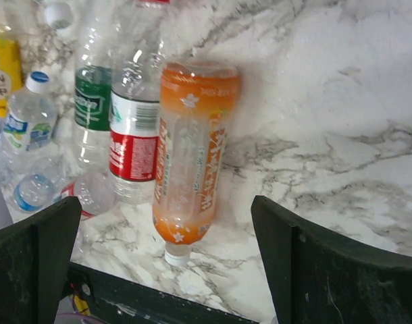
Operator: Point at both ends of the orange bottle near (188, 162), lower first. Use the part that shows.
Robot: (177, 265) and (200, 59)
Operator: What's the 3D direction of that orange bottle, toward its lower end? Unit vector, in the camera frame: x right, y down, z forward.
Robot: (-0.13, 0.89, 0.43)
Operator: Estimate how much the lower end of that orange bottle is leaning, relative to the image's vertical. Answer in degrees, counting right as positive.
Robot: -7
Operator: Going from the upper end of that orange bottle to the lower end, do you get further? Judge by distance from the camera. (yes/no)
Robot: yes
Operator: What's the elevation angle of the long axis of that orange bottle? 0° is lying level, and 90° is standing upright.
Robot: 0°
